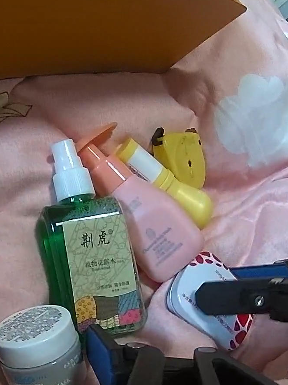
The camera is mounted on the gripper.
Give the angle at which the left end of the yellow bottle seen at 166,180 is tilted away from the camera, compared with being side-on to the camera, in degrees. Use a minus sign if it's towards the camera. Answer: -12
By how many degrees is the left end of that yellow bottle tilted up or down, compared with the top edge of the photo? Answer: Up by 37 degrees.
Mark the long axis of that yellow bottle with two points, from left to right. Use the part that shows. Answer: 119,146 and 212,217
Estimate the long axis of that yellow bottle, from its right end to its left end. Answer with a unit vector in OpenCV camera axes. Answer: (-0.80, -0.57, -0.16)
